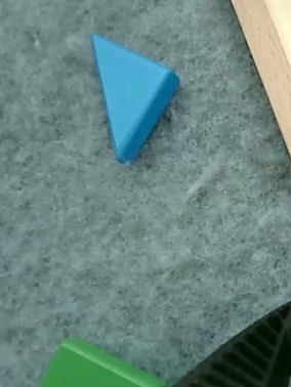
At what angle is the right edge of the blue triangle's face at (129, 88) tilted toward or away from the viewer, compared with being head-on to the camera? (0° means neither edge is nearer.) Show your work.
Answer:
Normal (right, down, forward): x=-0.46, y=-0.25, z=-0.85
Result: 31° toward the viewer
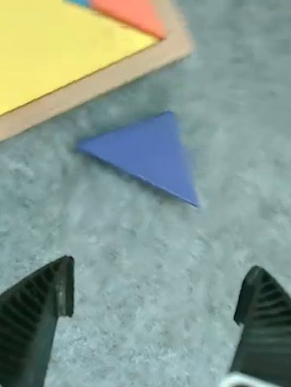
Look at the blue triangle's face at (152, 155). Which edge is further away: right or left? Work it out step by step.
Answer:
Normal (right, down, forward): x=0.22, y=0.07, z=-0.97
Result: the right edge
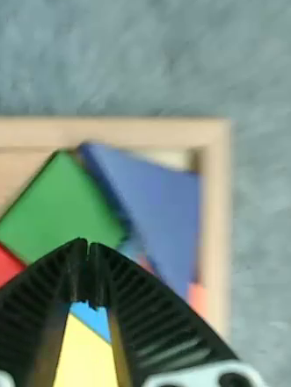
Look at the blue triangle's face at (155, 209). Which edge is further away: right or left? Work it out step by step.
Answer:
Normal (right, down, forward): x=0.43, y=0.05, z=-0.90
Result: the right edge
